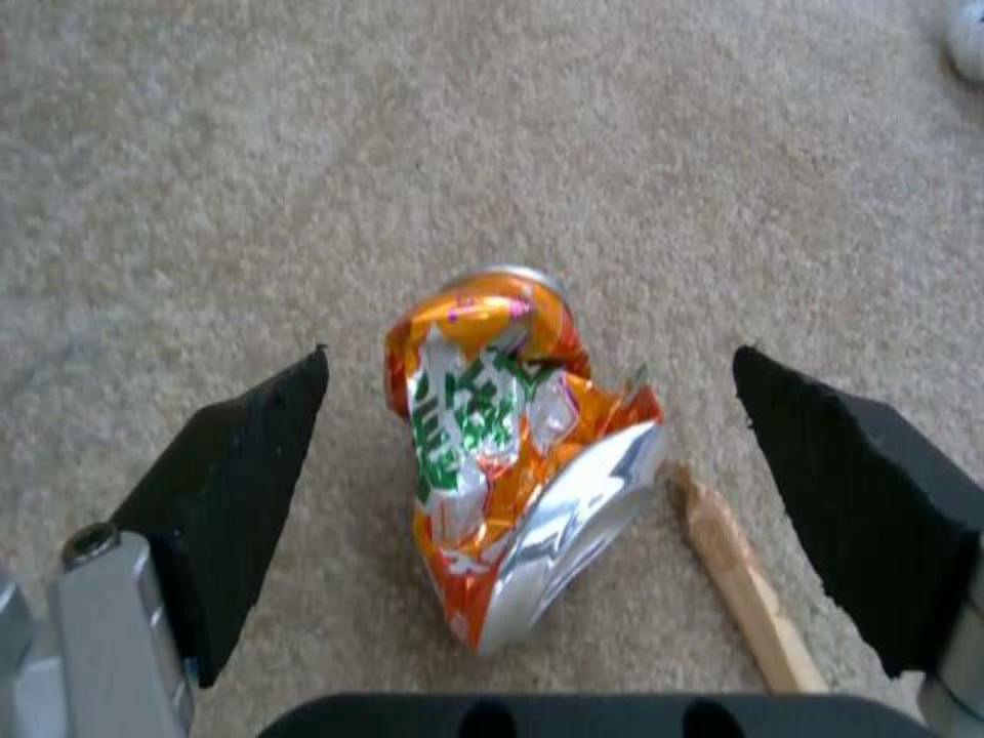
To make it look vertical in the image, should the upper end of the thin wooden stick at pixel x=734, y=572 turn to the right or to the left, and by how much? Turn it 29 degrees right.
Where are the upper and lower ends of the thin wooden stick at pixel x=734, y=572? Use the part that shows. x=673, y=461 and x=808, y=704
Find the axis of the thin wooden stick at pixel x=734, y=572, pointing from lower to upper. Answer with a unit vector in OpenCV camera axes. x=-0.44, y=-0.76, z=0.47
